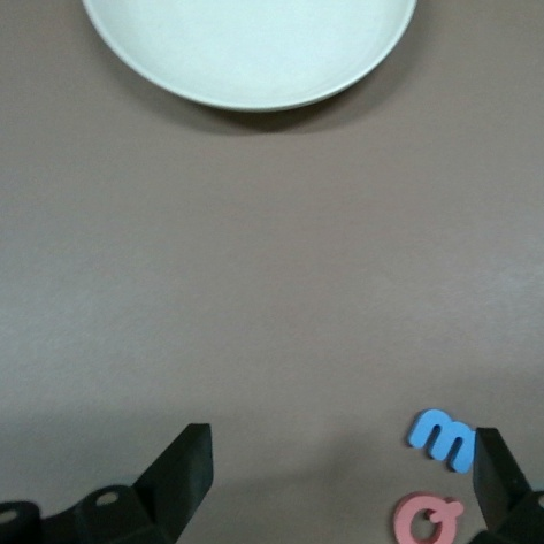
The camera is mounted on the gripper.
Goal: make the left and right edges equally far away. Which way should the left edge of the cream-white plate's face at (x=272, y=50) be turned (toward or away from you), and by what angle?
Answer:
Turn it toward me by 6°.
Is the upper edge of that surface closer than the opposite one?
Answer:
Nope.
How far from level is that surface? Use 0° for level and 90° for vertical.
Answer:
1°.
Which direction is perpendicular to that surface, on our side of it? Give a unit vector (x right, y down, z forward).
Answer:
[-0.11, -0.20, -0.97]
